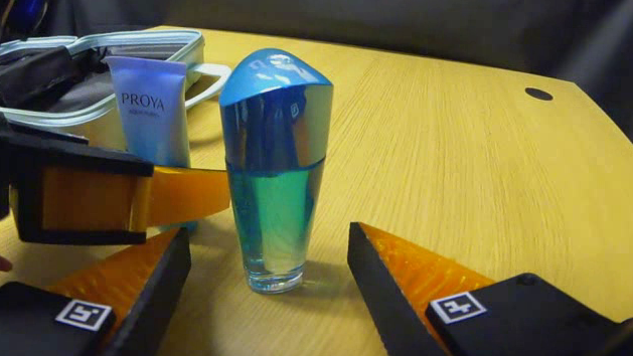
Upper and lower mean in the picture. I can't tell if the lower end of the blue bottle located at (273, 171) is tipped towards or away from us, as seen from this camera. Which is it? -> away from us
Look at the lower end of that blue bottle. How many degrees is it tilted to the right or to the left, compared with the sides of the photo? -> to the right by 2°
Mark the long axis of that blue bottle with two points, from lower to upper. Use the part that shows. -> (276, 293) and (269, 48)
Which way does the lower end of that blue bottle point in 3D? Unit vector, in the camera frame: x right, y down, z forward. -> (-0.05, 0.78, 0.62)
